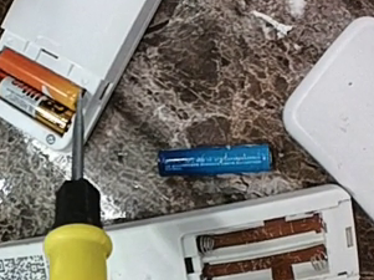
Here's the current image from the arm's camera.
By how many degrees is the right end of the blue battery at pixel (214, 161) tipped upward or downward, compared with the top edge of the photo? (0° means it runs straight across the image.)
3° up
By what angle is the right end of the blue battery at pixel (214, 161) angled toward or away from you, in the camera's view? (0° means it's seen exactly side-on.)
6° toward
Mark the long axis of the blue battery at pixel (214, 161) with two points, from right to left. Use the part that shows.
(270, 158) and (158, 163)
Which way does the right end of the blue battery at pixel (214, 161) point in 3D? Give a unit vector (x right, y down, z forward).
[0.99, -0.06, -0.16]
